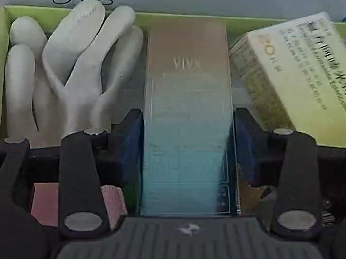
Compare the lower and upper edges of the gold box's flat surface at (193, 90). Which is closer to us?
lower
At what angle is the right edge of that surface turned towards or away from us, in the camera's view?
5 degrees away
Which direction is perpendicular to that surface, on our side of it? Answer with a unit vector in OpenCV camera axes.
(0.03, -0.36, -0.93)
